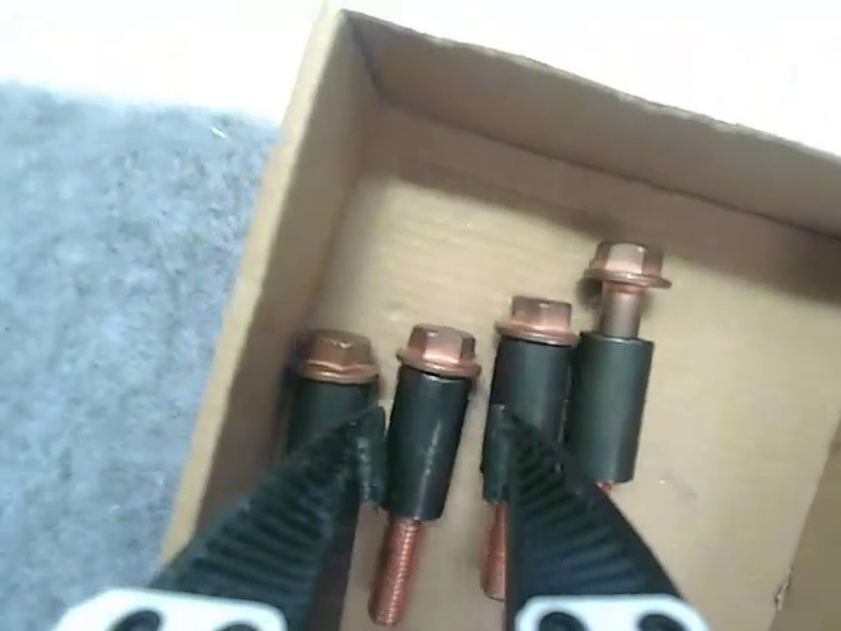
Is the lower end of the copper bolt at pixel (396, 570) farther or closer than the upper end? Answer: farther
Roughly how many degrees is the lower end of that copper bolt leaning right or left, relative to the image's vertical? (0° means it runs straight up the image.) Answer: 14° left
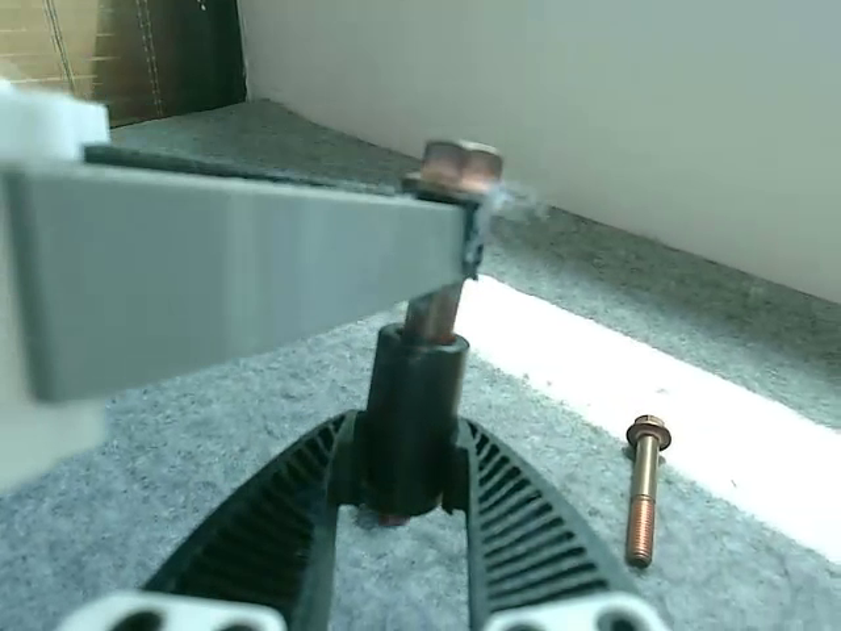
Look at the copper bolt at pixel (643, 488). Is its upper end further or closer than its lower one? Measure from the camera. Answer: further
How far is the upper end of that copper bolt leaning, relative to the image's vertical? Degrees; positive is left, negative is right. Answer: -4
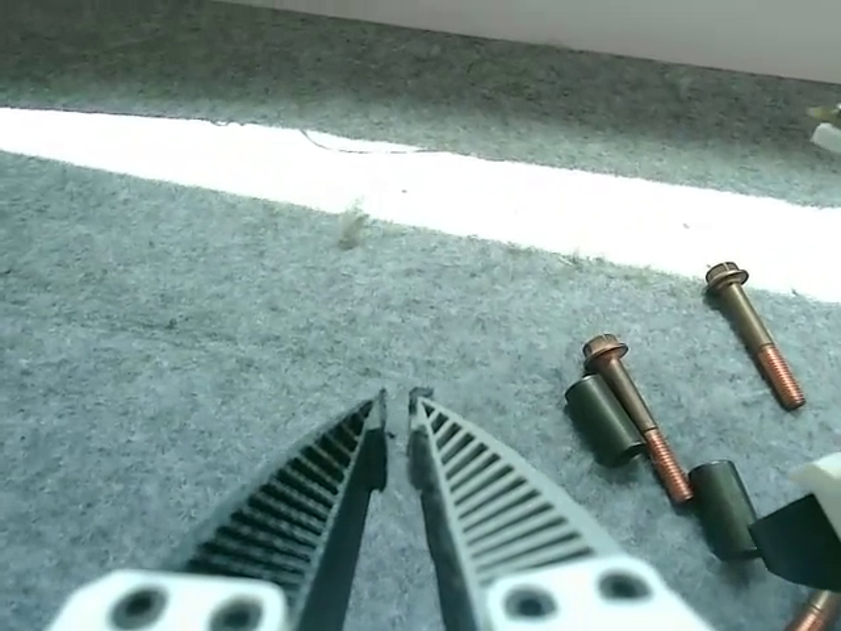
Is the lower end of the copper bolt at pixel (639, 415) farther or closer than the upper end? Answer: closer
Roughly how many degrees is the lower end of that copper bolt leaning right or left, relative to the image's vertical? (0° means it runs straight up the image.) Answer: 30° right
